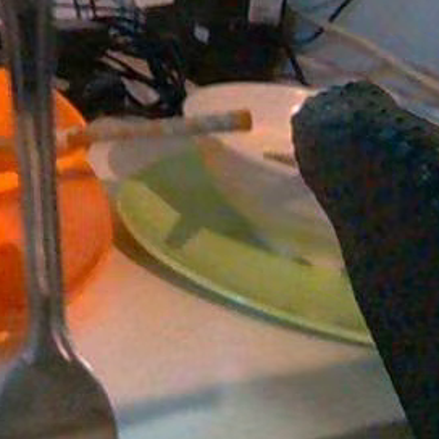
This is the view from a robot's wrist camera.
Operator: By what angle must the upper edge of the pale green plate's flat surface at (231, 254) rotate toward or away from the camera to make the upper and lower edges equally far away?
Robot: Turn it 59 deg toward the camera
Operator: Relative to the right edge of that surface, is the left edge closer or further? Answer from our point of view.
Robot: Closer
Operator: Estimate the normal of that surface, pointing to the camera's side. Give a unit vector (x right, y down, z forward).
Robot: x=0.20, y=-0.86, z=-0.47
